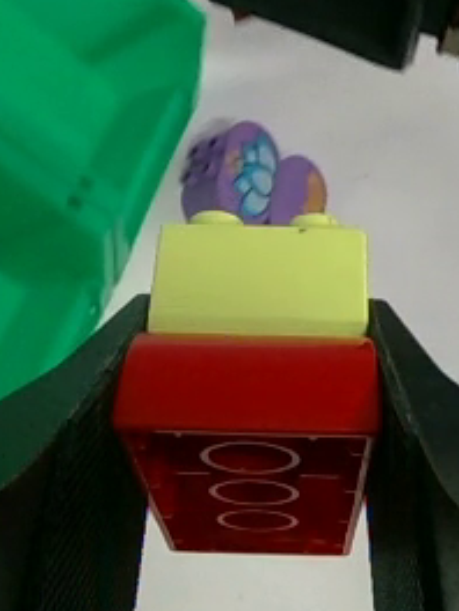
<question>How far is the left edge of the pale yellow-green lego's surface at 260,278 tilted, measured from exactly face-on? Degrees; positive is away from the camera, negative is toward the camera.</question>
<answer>1</answer>
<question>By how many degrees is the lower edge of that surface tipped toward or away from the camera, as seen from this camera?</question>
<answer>Toward by 25°.</answer>
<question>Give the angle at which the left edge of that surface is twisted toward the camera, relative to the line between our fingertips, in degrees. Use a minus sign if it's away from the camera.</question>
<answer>1</answer>
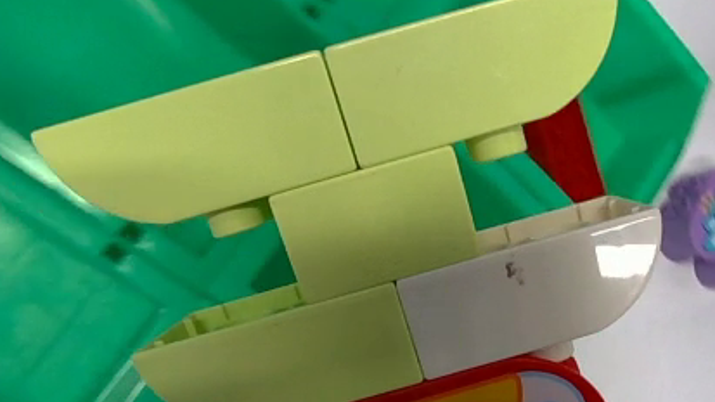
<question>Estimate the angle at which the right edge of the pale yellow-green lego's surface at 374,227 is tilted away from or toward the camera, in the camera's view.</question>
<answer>Toward by 3°.</answer>
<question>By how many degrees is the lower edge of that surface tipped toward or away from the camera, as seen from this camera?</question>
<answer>Away by 7°.</answer>
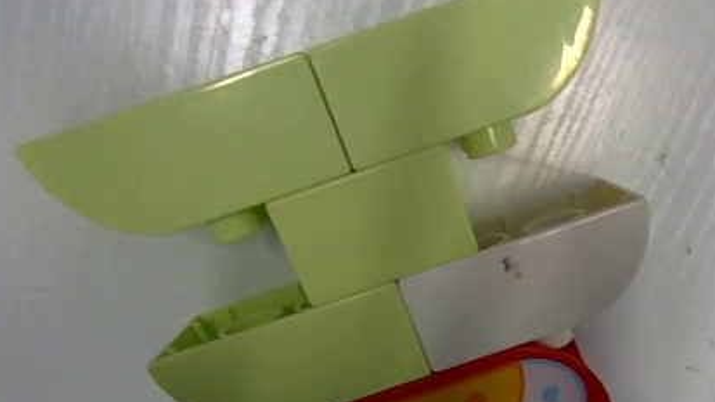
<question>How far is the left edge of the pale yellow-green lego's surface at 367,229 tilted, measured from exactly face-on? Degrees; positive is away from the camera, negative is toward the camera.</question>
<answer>3</answer>
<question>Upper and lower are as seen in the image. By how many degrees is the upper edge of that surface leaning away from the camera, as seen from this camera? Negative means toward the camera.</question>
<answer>-9</answer>
